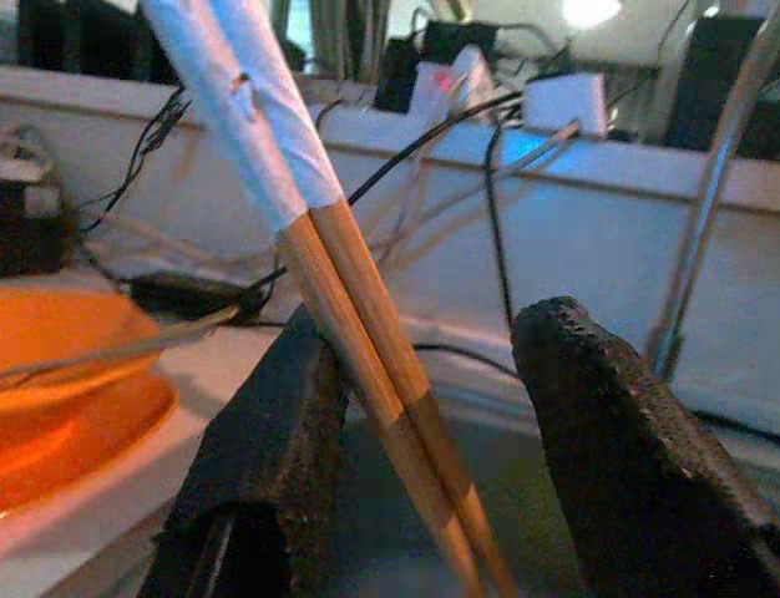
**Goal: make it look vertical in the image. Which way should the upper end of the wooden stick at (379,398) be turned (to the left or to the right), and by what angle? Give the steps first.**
Ends: upper (289,222); lower (481,597)
Result: Turn it to the right by 27°

